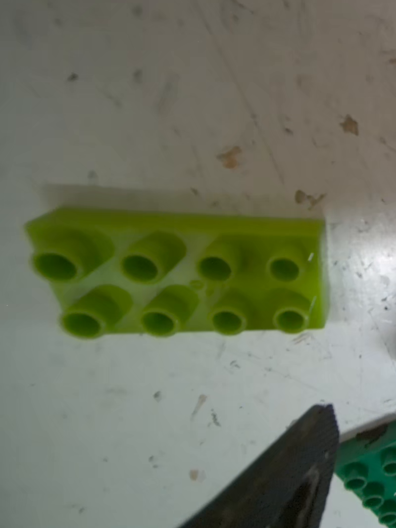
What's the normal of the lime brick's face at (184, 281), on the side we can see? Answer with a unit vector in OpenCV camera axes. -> [-0.41, 0.49, -0.77]
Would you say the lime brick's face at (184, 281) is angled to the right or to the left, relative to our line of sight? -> Left
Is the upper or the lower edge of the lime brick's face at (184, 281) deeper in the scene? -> Lower
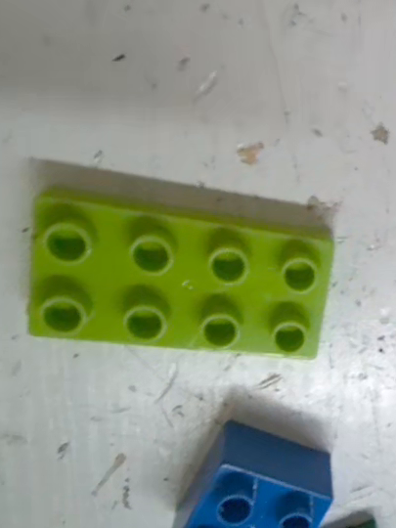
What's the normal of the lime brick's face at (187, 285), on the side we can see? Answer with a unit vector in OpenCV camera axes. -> [-0.11, 0.31, -0.94]
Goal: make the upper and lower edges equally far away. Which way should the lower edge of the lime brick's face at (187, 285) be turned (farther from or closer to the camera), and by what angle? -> Turn it closer to the camera by 20 deg
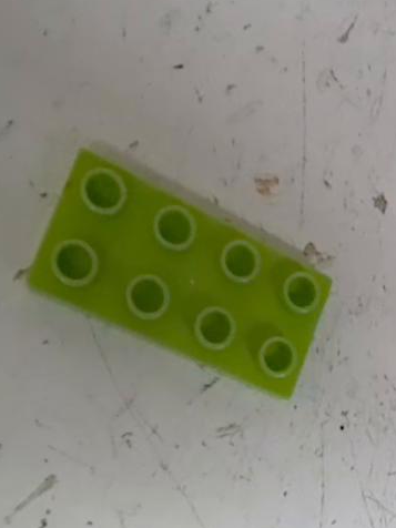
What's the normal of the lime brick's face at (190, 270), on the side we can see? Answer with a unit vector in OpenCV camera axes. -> [0.17, -0.16, -0.97]
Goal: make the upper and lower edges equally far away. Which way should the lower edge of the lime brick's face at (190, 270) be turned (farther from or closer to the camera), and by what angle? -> Turn it farther from the camera by 9 deg
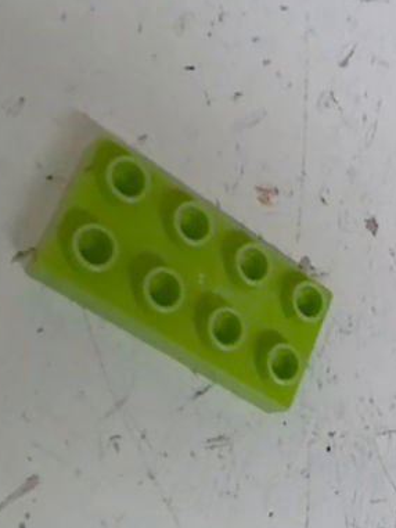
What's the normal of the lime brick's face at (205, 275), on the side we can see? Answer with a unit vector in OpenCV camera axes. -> [0.39, -0.18, -0.90]
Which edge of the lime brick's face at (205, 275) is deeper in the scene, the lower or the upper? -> Upper
